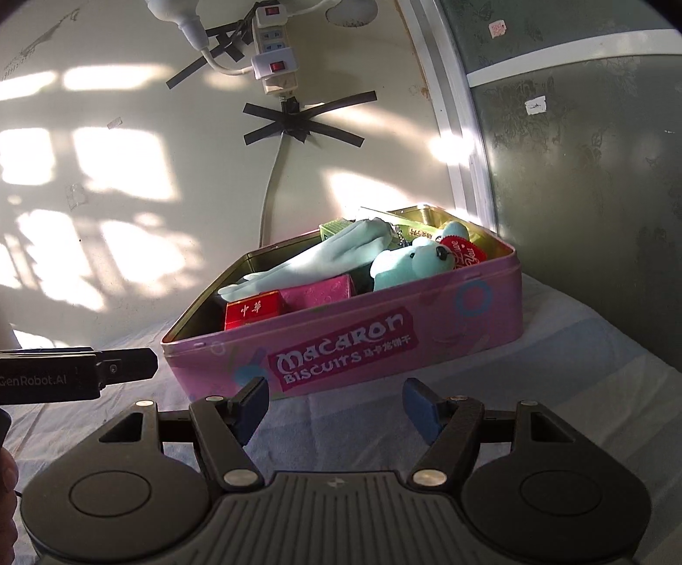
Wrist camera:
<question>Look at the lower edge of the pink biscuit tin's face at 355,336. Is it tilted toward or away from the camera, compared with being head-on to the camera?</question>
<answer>Away.</answer>
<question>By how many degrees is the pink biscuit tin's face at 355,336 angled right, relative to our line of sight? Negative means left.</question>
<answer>3</answer>
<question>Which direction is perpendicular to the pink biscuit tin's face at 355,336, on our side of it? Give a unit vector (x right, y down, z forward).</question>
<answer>x=0.00, y=0.35, z=-0.94</answer>
